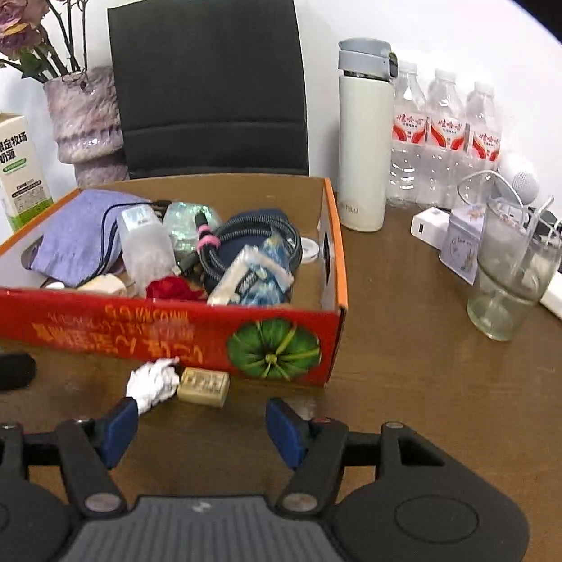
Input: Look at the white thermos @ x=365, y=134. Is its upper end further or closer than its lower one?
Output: closer
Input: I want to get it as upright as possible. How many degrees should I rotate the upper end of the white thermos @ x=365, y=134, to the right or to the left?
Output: 0°
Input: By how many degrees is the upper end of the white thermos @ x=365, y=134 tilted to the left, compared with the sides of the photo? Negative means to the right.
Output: -2
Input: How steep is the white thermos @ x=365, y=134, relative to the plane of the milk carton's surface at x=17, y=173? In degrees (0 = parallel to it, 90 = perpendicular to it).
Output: 1°
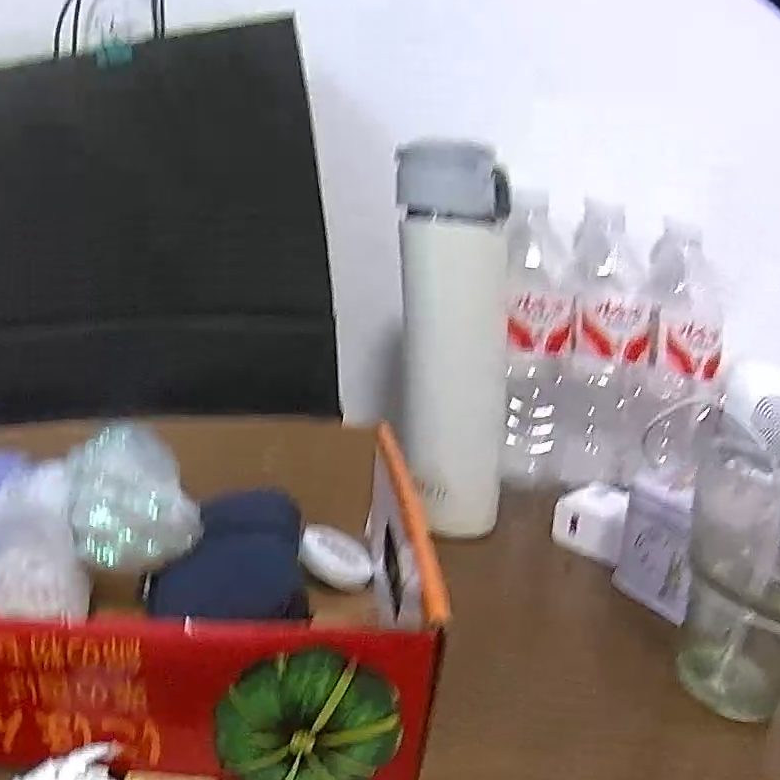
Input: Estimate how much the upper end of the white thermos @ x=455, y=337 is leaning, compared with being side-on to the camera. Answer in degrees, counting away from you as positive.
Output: -7
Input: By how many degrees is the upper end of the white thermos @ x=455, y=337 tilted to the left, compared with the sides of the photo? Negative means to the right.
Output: 1
